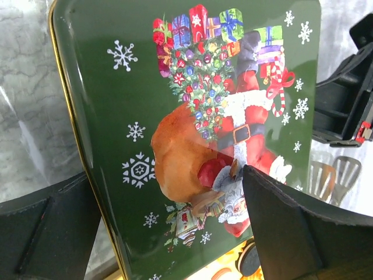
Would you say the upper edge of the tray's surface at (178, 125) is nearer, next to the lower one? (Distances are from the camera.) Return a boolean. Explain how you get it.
Normal (right, down, forward): [0.50, 0.23, -0.83]
Result: True
